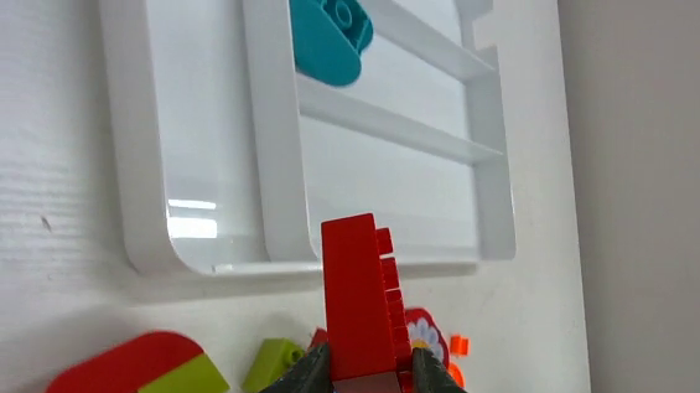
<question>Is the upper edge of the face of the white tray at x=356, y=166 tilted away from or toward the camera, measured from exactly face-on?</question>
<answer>away from the camera</answer>
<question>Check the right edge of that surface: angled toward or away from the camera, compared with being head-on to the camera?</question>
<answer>away from the camera</answer>
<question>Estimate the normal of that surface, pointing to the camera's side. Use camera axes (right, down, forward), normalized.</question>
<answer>x=0.72, y=-0.20, z=-0.66</answer>
